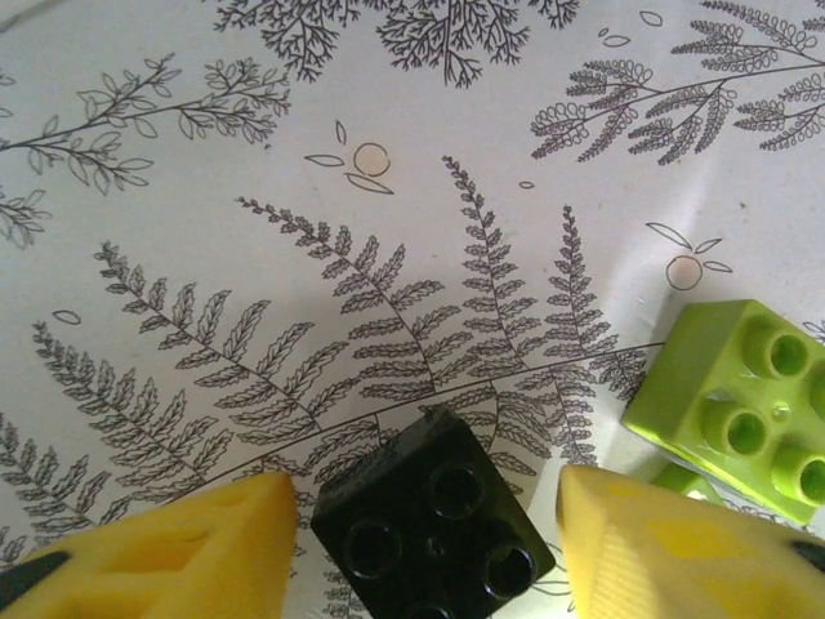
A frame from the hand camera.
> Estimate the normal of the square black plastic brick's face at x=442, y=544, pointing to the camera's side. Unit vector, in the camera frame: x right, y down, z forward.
x=0.11, y=-0.08, z=-0.99
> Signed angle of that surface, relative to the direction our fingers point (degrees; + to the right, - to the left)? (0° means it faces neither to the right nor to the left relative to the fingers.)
9
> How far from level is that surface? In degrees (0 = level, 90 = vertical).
3 degrees
